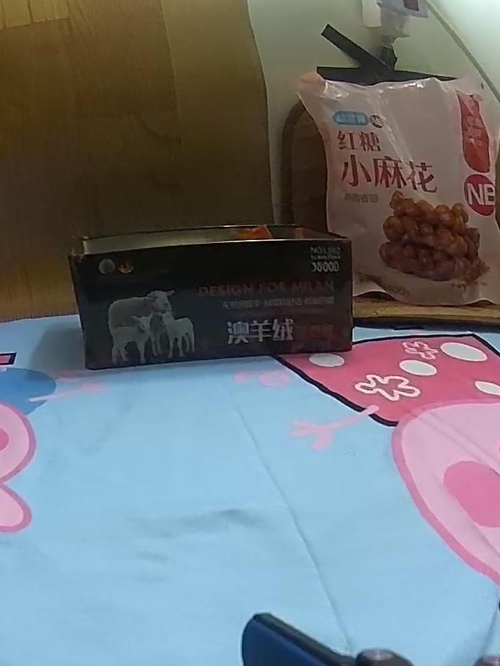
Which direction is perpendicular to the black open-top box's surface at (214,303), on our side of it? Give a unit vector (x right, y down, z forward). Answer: x=0.23, y=0.26, z=-0.94
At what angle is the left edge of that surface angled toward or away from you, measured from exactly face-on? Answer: 11 deg toward
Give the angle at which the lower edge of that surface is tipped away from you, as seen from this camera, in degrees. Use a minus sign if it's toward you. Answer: 12
